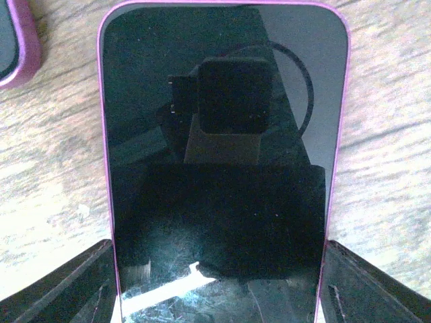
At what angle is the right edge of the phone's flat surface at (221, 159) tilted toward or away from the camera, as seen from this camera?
0°.
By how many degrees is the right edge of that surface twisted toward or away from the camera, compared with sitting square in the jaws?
0°.
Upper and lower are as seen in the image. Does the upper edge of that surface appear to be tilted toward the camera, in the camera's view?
Yes.
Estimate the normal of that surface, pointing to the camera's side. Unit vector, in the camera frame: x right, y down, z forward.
(-0.02, 0.21, -0.98)
